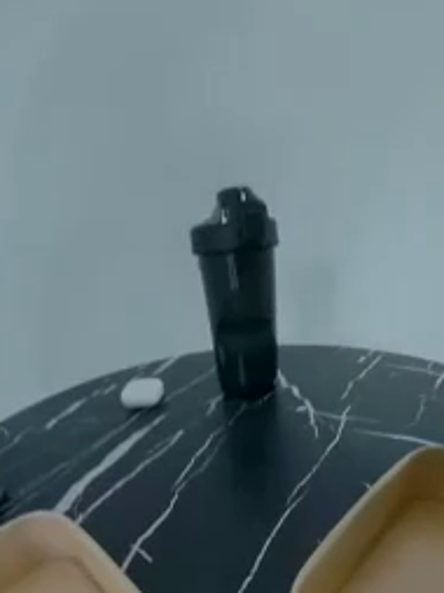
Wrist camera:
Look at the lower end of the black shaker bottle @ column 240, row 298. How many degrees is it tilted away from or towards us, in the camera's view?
14° away
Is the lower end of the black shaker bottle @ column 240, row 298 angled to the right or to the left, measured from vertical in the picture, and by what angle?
6° right
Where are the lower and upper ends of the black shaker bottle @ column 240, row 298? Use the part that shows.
column 249, row 400 and column 228, row 188
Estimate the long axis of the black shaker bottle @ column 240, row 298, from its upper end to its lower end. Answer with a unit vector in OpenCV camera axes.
x=0.12, y=0.97, z=0.22
